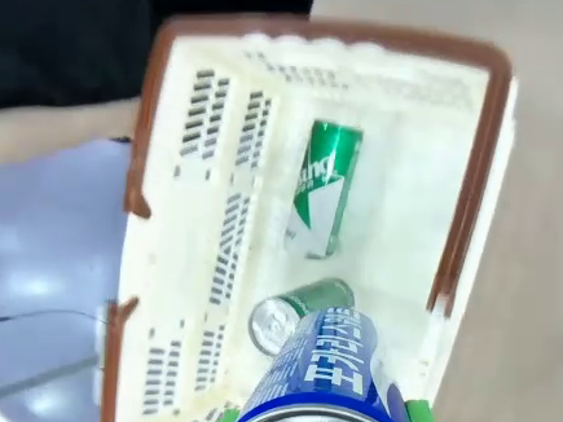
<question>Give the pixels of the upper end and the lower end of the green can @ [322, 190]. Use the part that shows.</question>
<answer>[339, 124] and [305, 256]</answer>
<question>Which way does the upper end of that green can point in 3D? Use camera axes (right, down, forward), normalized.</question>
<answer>(0.22, -0.97, -0.13)</answer>
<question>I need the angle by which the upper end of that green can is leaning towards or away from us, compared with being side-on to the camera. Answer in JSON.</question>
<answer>{"direction": "towards", "degrees": 4}</answer>
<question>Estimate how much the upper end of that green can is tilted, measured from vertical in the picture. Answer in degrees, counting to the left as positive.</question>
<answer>-14</answer>
